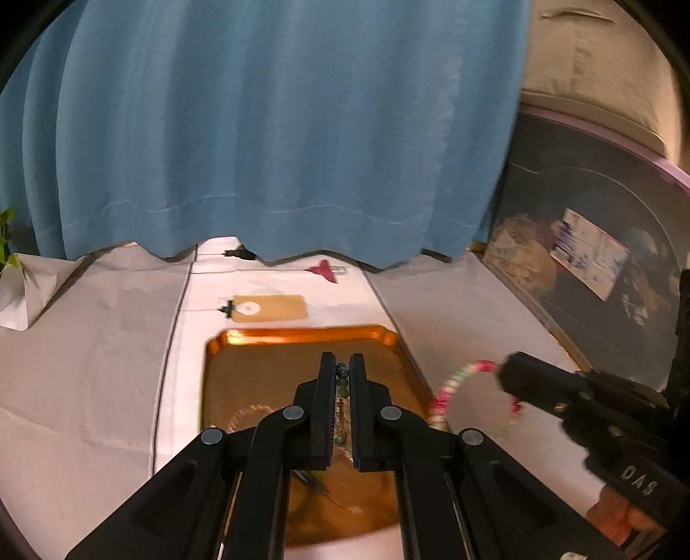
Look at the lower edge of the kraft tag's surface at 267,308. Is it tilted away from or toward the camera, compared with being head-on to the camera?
Toward the camera.

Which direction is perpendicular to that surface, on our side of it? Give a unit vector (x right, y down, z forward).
[0.17, -0.82, -0.55]

